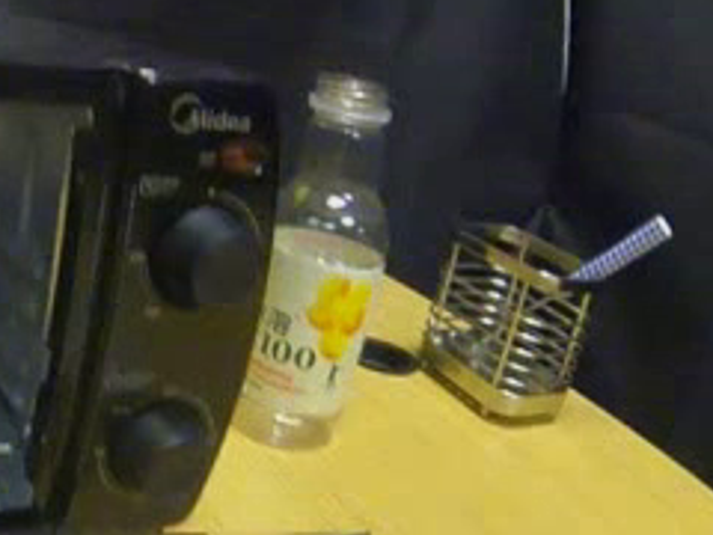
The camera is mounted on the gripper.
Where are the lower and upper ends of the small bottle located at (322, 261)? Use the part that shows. (281, 447) and (342, 73)
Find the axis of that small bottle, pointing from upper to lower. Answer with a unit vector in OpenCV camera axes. [-0.18, 0.98, 0.10]
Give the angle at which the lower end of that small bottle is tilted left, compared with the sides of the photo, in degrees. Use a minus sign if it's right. 9
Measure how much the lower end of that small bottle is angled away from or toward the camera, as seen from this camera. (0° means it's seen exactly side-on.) 6 degrees away from the camera.
